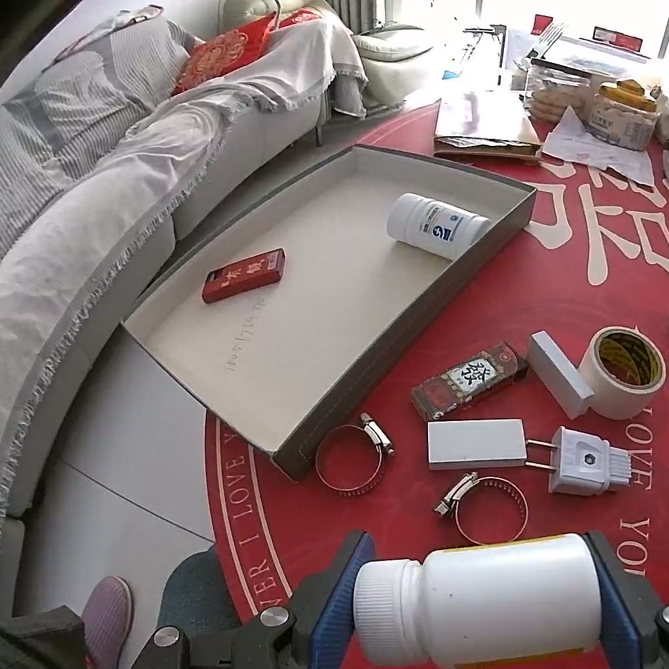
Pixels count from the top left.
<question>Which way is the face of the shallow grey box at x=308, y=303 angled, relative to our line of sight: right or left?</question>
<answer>left</answer>
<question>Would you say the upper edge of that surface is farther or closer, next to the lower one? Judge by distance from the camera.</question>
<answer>farther</answer>
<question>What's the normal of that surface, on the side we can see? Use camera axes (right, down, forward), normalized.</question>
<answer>x=-0.22, y=-0.65, z=-0.72</answer>
